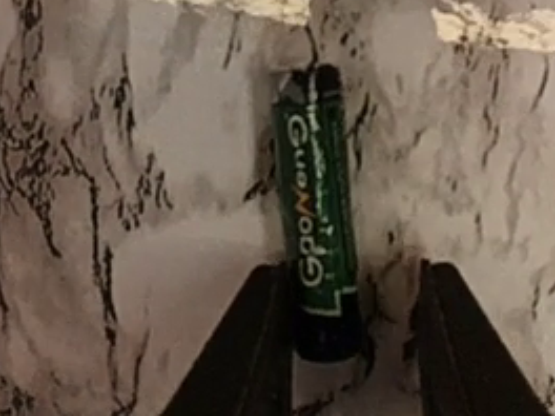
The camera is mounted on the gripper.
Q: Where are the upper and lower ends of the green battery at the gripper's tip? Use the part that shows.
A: (304,64) and (333,365)
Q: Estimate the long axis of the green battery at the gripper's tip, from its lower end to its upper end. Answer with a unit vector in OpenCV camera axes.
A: x=-0.09, y=-0.97, z=-0.21
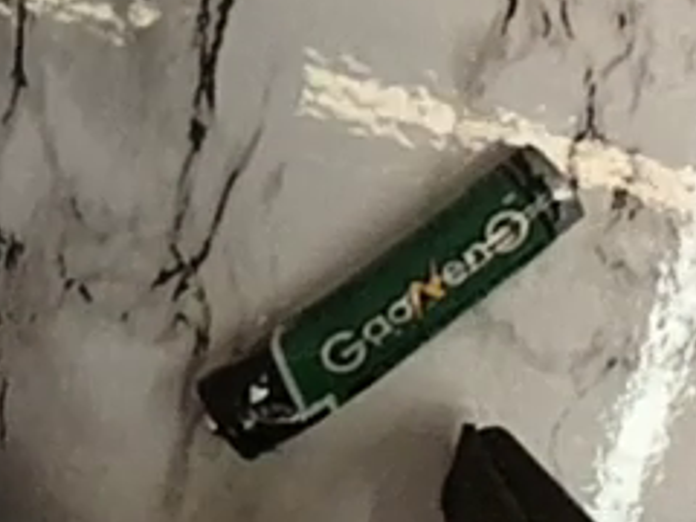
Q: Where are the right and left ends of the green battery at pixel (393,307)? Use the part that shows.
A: (563,174) and (217,430)
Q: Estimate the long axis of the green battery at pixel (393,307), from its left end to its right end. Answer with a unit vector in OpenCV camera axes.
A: x=0.81, y=-0.59, z=0.06
